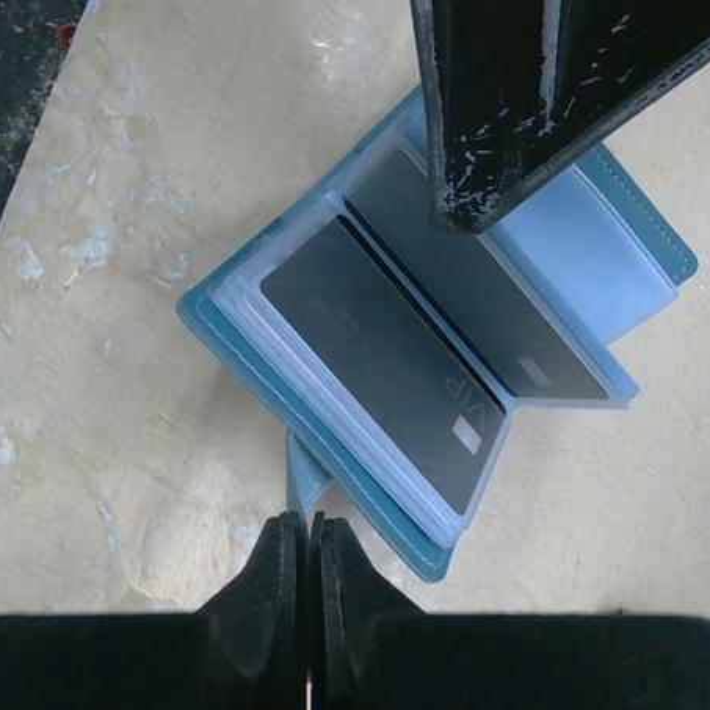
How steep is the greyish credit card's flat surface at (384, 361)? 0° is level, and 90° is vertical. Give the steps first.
Normal (right, down, forward): (0.57, -0.34, -0.75)
Up: (0.28, -0.02, -0.96)
Result: 28 degrees.
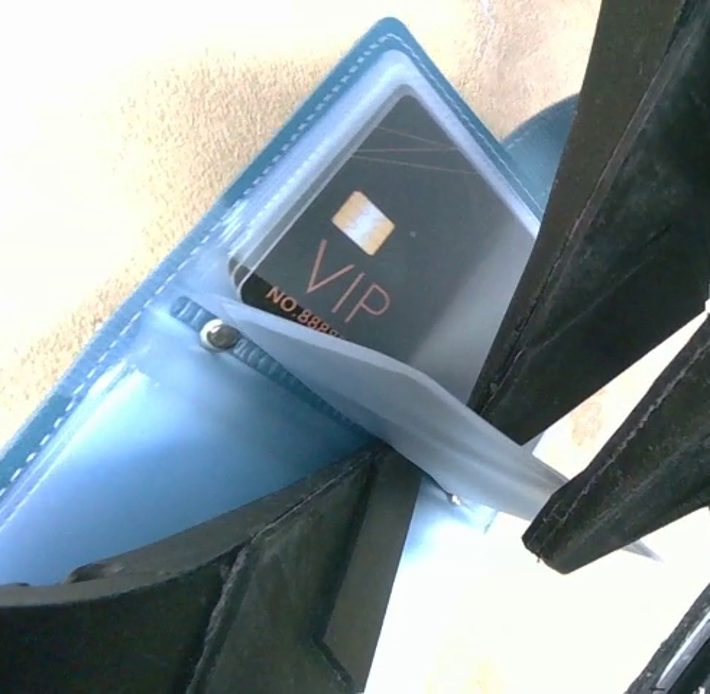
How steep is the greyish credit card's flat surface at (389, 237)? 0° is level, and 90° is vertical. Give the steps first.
Normal (right, down, forward): (0.49, 0.04, -0.87)
Up: (0.42, 0.07, -0.90)
Result: 5 degrees.
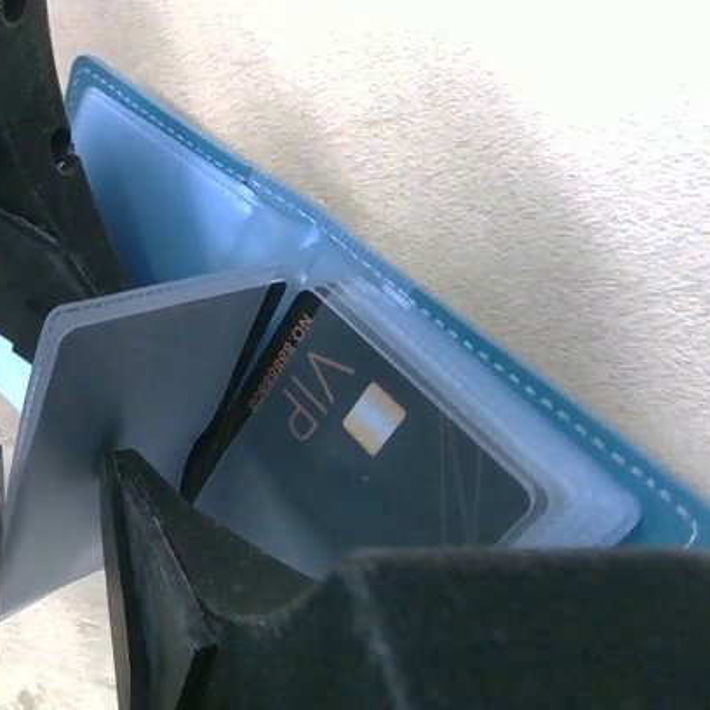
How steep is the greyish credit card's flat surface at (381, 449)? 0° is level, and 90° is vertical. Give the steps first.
Normal (right, down, forward): (-0.46, 0.20, -0.87)
Up: (-0.48, 0.09, -0.87)
Result: 7 degrees.
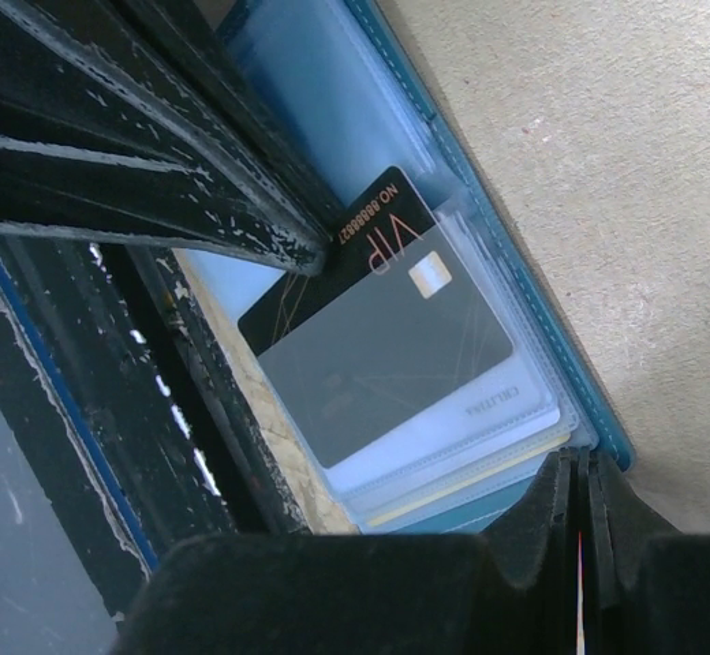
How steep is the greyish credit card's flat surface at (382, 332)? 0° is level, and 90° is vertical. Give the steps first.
Normal (right, down, forward): (-0.67, 0.29, -0.69)
Up: (-0.67, 0.23, -0.70)
Result: 4 degrees.
